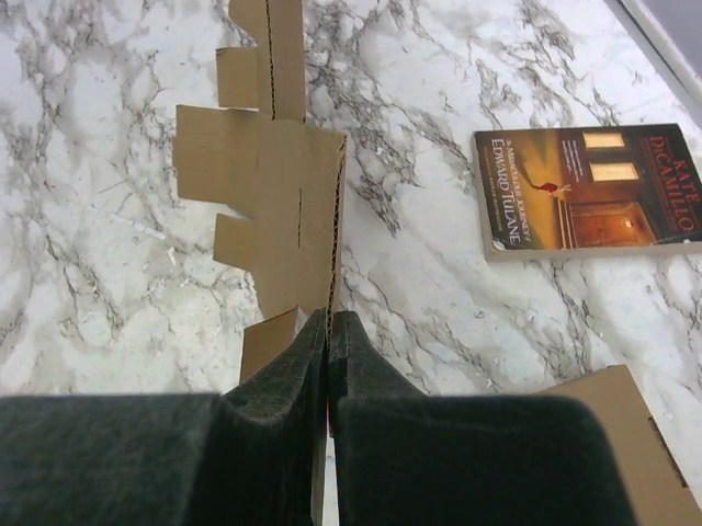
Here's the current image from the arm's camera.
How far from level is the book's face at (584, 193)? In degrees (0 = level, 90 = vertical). 5°
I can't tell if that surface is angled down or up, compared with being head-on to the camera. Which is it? up
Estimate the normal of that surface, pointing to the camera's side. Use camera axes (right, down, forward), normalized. x=-0.04, y=-0.37, z=-0.93
